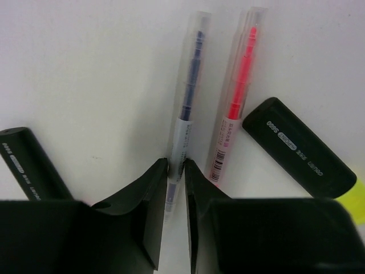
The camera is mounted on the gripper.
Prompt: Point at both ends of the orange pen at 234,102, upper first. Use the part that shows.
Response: 257,7 and 214,184

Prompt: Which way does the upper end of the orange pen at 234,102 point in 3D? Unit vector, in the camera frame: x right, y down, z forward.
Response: x=0.14, y=-0.90, z=-0.42

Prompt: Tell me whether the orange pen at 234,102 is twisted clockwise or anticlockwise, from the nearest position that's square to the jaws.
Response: clockwise

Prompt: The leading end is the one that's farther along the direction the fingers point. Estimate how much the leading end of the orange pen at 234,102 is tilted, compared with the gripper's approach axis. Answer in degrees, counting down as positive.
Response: -65

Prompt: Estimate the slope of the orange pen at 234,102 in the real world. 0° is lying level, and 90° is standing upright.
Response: 6°

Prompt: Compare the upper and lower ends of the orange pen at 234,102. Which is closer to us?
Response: upper

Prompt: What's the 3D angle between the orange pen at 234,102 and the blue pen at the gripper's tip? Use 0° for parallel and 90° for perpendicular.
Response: 2°

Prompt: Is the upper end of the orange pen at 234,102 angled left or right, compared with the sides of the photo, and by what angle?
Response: 14° right

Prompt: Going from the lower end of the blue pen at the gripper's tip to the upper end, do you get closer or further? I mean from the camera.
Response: closer

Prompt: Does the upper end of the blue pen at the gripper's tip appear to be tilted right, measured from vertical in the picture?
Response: yes

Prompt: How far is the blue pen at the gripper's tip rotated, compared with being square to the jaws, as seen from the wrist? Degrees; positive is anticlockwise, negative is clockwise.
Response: -11

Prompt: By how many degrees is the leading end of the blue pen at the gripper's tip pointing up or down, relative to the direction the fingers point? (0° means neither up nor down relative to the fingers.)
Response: 67° up

